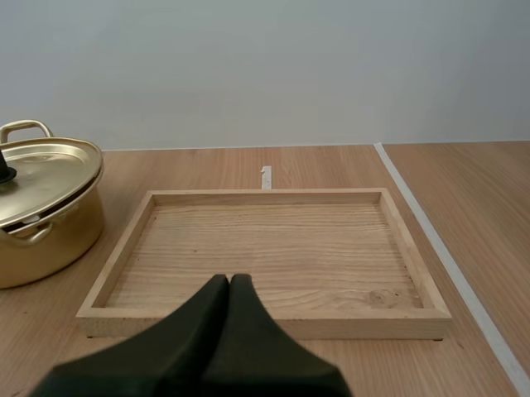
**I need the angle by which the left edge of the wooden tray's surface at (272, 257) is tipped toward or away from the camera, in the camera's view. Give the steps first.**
Normal (right, down, forward): [-0.04, -0.81, -0.59]
Result: 2° away

